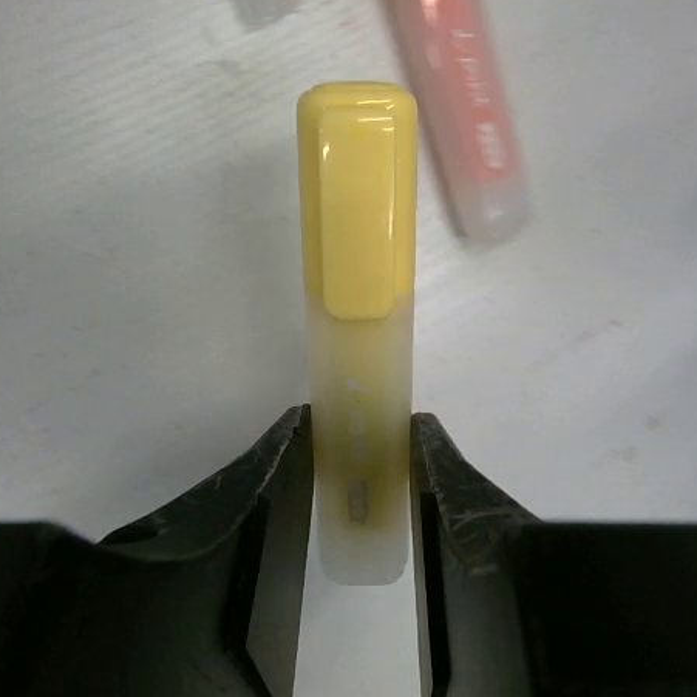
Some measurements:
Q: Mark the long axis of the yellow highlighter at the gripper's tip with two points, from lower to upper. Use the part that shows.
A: (360, 584) and (363, 82)
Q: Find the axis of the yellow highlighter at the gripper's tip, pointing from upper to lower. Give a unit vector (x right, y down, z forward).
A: (0.00, 0.93, 0.37)
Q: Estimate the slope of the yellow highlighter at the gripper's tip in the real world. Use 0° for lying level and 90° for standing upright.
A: 7°
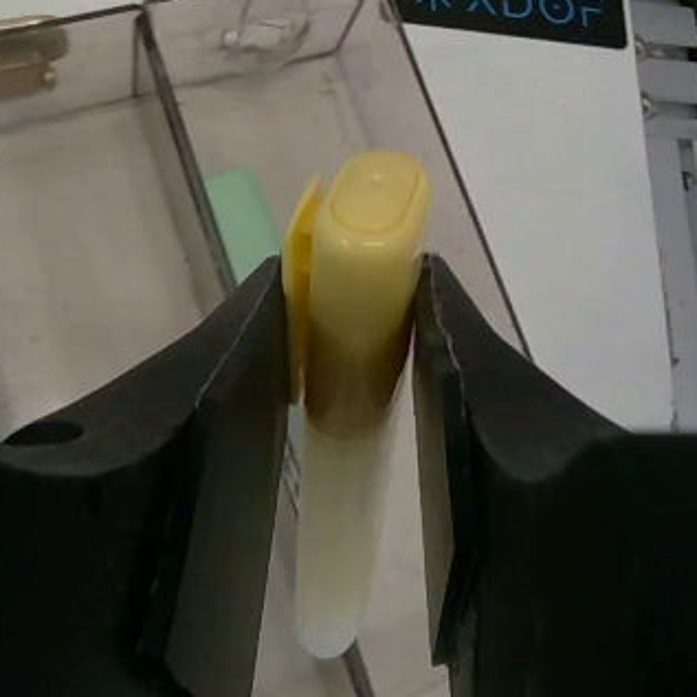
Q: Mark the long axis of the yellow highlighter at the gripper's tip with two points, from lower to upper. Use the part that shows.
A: (333, 657) and (361, 149)
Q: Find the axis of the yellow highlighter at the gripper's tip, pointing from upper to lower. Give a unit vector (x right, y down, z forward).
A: (-0.04, 0.70, 0.72)
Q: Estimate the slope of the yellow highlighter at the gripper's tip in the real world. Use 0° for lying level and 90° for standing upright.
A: 53°
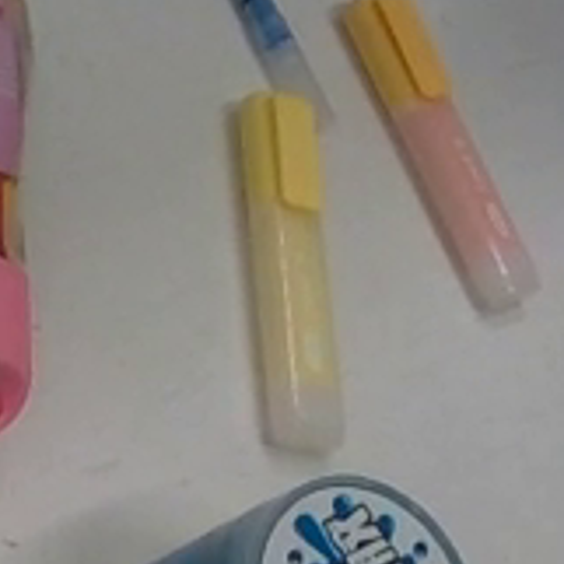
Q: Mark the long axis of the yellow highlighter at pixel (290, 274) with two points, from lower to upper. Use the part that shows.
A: (304, 452) and (275, 91)
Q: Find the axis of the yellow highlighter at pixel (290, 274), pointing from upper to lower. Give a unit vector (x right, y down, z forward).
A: (0.08, 0.94, -0.34)
